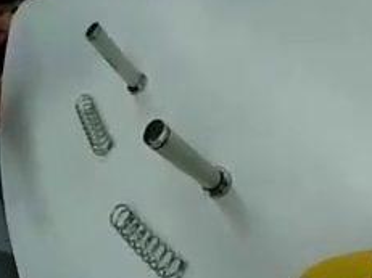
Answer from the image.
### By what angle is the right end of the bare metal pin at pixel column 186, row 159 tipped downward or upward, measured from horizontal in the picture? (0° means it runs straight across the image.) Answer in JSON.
{"direction": "down", "degrees": 38}

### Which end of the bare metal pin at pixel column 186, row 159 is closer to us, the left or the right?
left

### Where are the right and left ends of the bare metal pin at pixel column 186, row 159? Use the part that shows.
column 228, row 189 and column 146, row 126

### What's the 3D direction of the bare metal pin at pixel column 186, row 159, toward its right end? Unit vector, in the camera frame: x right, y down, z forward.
[0.51, 0.42, 0.75]

